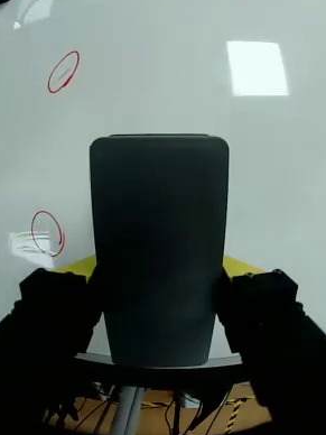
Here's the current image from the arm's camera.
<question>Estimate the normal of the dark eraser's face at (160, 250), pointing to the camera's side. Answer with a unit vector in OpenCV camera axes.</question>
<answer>(0.01, 0.29, -0.96)</answer>
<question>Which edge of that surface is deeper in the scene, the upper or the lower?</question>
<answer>the lower edge</answer>
